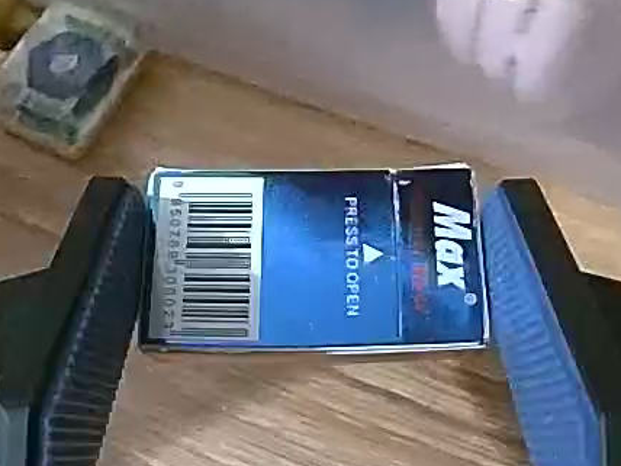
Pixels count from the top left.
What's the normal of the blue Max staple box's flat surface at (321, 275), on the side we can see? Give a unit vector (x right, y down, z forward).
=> x=0.05, y=-0.33, z=-0.94
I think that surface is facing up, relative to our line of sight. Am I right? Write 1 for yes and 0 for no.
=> 1
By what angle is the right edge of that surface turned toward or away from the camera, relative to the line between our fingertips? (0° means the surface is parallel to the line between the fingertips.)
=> 2° away from the camera
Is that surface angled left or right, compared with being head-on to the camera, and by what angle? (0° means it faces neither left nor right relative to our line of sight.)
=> 3° right
